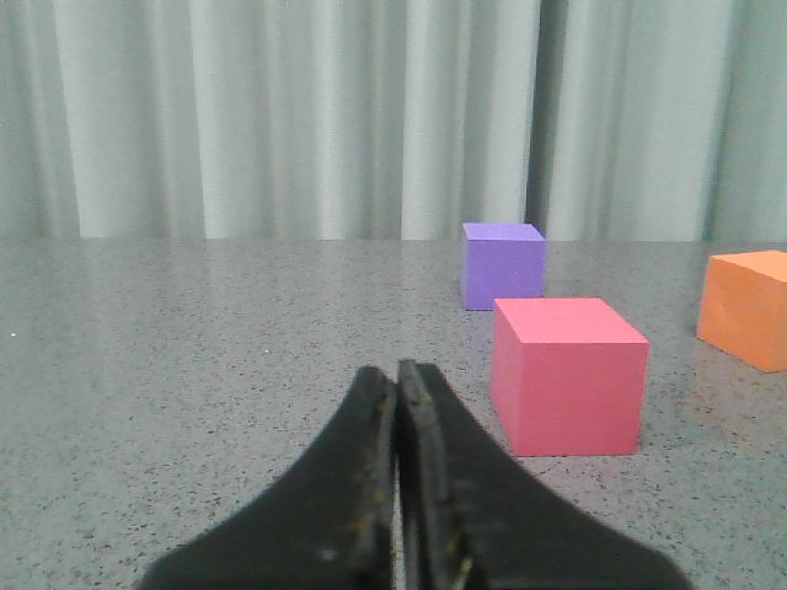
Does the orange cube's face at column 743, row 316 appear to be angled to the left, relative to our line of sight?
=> Yes
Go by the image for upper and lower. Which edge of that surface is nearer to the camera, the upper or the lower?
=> Upper
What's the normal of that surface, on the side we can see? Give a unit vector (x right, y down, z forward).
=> x=-0.96, y=0.12, z=-0.27
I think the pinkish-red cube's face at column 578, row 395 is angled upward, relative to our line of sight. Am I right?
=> No
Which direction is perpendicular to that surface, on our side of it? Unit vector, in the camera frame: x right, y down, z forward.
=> x=0.01, y=0.35, z=-0.94
